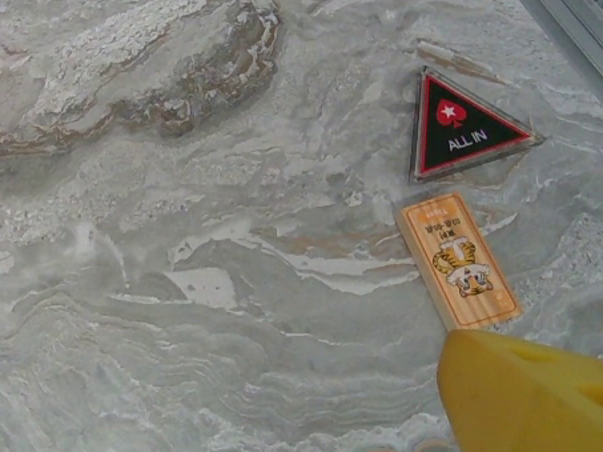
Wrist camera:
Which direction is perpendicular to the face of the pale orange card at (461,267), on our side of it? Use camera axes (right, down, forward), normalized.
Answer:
x=0.04, y=-0.27, z=-0.96
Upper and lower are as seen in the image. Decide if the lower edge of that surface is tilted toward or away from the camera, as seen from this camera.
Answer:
Toward the camera.
